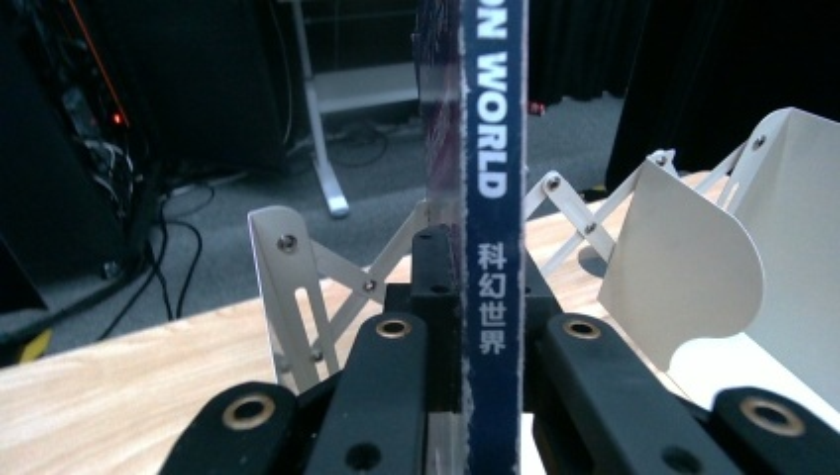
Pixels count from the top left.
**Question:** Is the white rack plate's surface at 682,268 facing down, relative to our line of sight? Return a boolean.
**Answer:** True

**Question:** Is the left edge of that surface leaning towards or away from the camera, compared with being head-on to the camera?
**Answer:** Away from the camera.

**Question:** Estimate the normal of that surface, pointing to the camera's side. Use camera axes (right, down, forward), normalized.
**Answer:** x=-0.94, y=0.25, z=-0.23

